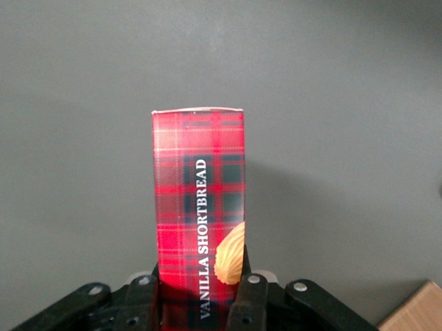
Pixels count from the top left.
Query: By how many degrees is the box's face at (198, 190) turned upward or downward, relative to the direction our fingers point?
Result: 5° upward
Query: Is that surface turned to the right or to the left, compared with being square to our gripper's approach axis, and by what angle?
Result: 2° to the left
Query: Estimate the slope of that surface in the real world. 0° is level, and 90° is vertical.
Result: 11°
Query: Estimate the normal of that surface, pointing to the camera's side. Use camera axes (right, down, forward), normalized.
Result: (-0.04, 0.06, -1.00)
